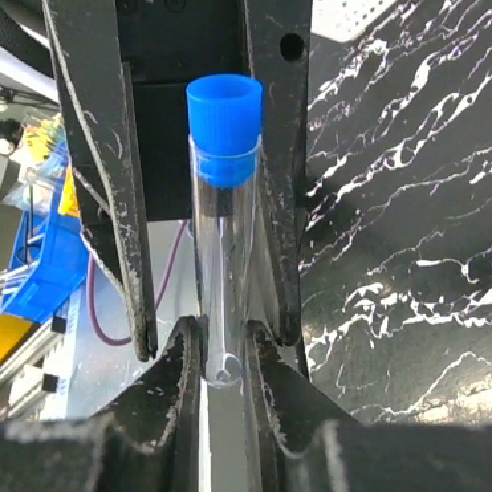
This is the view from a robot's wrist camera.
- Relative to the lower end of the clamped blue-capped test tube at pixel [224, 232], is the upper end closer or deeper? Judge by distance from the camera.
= Closer
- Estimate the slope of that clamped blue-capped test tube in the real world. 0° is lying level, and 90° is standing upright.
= 37°
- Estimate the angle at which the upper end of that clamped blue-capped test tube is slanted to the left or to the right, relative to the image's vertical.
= 0°
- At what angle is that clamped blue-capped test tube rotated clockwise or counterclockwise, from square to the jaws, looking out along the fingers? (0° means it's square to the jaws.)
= 1° CW
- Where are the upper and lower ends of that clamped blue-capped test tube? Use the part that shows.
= [224, 74] and [223, 386]
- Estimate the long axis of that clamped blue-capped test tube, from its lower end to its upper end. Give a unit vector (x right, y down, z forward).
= x=0.03, y=-0.80, z=-0.59
